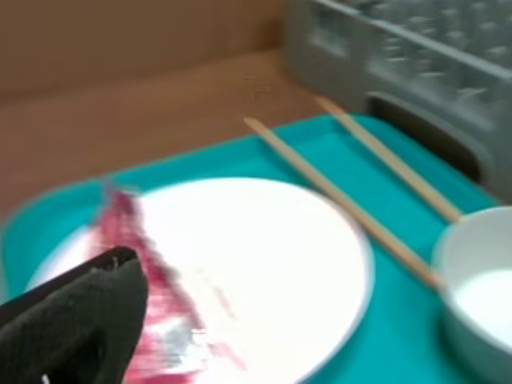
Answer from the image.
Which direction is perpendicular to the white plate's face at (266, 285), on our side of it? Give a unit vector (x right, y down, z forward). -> [-0.09, -0.79, -0.60]
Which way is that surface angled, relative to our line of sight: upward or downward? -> Upward
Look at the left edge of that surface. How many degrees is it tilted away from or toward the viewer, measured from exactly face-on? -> 7° away from the viewer
